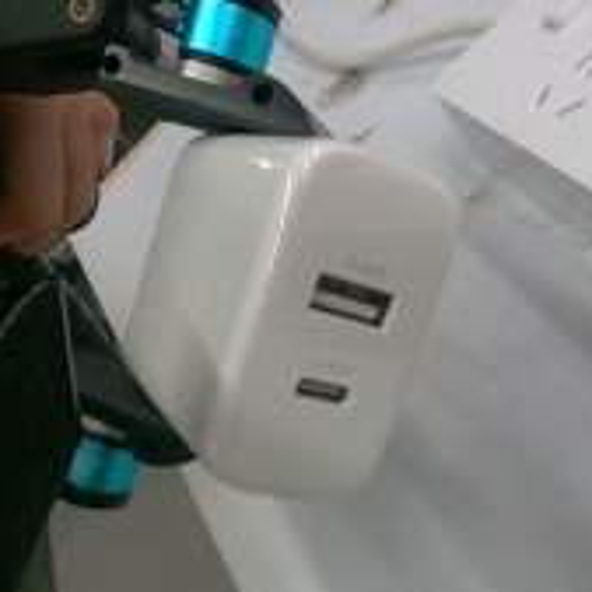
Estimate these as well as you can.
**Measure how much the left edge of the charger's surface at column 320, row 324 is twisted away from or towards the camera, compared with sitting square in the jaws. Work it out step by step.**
Normal (right, down, forward): x=0.22, y=0.21, z=-0.95
Line between the fingertips: x=1.00, y=0.01, z=0.02
Result: towards the camera by 12 degrees

